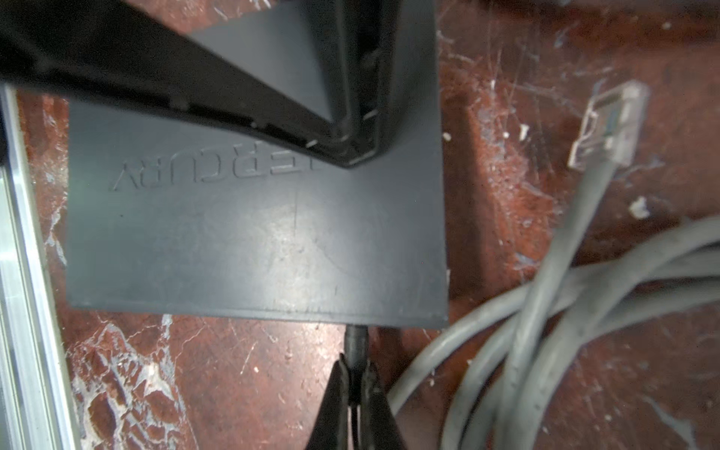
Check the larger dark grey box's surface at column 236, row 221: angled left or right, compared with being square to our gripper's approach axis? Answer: Left
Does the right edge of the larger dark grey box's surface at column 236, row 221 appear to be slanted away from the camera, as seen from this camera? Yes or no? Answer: No
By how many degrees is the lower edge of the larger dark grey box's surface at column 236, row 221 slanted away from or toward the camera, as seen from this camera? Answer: Toward by 7 degrees
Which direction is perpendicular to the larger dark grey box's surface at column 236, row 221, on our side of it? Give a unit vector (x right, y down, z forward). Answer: [-0.23, -0.09, -0.97]
